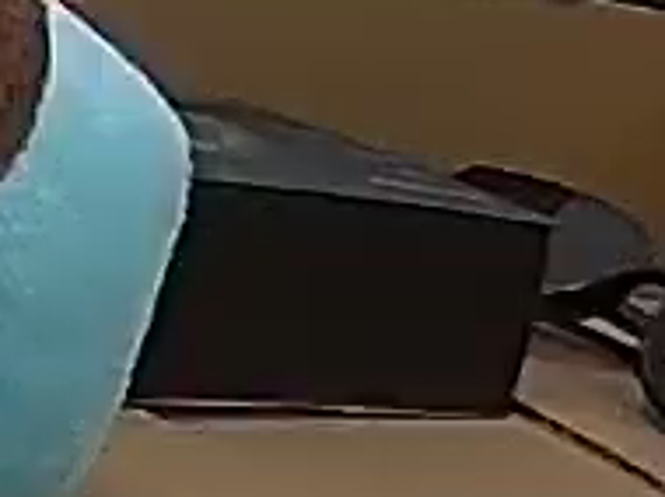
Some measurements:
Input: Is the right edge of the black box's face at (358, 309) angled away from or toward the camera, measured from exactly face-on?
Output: Away.
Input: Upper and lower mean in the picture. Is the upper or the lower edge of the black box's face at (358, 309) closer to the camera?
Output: Upper.
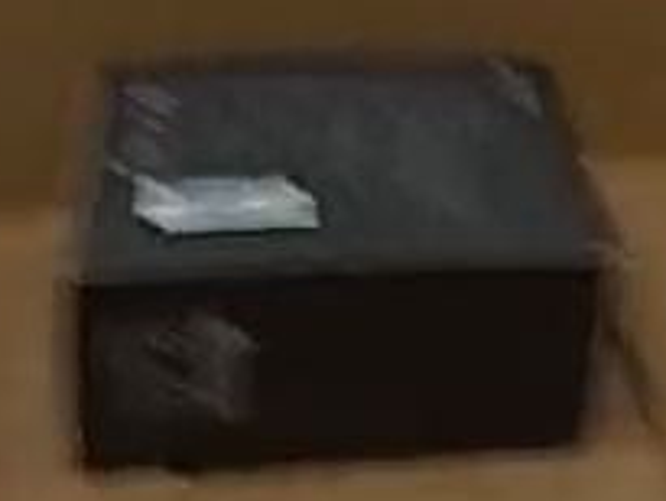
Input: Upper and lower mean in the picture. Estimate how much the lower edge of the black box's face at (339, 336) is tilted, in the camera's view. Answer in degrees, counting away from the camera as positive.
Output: 26
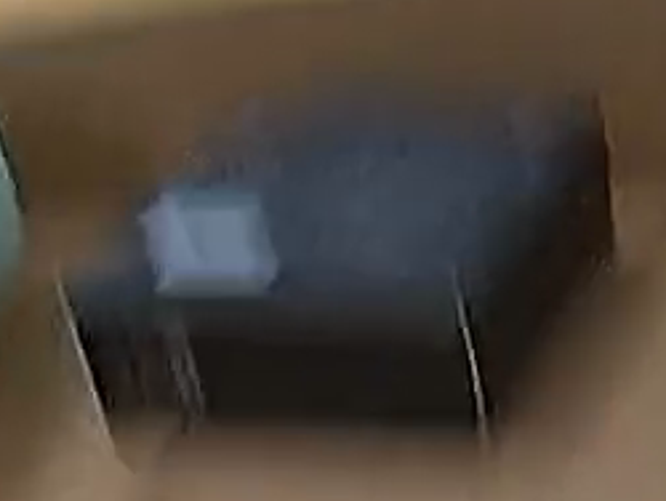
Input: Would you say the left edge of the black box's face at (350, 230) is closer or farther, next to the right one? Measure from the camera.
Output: Farther.
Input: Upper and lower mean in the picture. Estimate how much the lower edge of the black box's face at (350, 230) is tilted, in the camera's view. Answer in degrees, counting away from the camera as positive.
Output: -62
